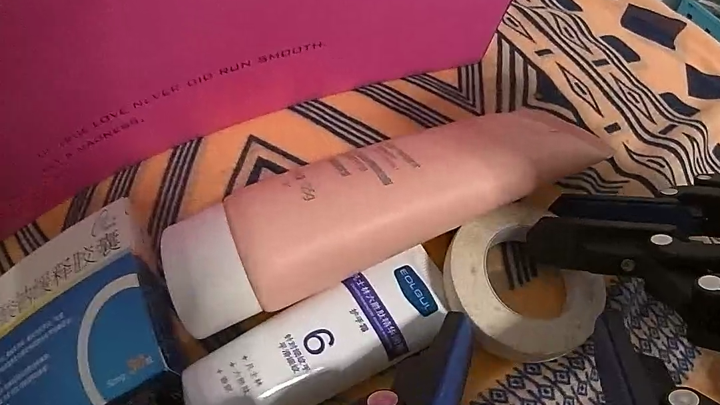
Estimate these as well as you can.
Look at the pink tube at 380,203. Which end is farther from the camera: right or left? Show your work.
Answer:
Ends: left 170,293; right 601,126
Axis, right to left (right, down, forward): (-0.89, 0.33, -0.31)
Result: Right.
